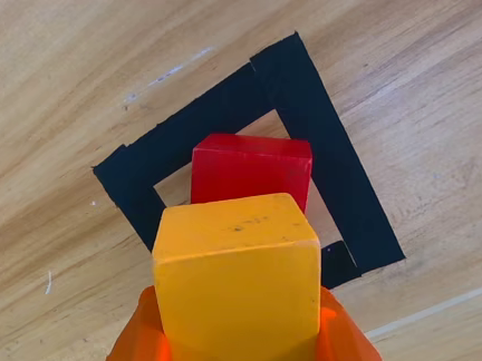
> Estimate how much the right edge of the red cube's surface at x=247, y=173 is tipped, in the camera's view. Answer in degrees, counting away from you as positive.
-8
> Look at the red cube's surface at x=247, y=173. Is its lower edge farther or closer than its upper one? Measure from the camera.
Farther
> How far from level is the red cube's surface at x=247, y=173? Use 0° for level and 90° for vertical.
3 deg
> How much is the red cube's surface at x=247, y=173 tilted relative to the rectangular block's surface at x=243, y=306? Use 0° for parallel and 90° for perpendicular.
11 deg
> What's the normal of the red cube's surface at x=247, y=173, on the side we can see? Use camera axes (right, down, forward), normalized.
x=-0.14, y=0.26, z=-0.96
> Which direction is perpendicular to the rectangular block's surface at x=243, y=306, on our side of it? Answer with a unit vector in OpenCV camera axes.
x=0.05, y=0.27, z=-0.96
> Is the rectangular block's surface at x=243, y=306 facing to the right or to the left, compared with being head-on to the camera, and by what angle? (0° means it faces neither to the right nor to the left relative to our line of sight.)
4 deg right
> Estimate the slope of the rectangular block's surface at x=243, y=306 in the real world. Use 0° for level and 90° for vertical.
11 deg
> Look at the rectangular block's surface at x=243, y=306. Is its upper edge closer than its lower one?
Yes
